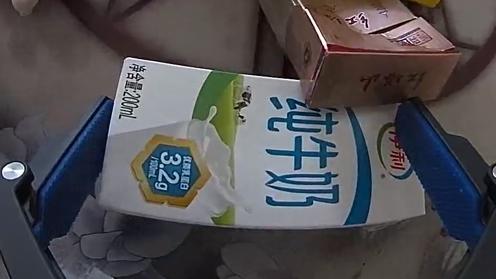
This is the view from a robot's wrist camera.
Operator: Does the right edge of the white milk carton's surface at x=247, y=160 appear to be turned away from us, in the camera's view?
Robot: Yes.
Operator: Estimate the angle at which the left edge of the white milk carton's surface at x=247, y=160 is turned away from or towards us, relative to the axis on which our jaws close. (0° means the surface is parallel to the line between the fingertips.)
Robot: Towards us by 10 degrees.
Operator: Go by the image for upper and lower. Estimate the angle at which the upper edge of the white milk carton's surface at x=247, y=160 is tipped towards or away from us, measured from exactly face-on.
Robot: Away from us by 10 degrees.
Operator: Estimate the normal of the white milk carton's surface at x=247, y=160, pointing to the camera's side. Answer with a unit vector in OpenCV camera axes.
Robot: [0.15, -0.23, -0.96]
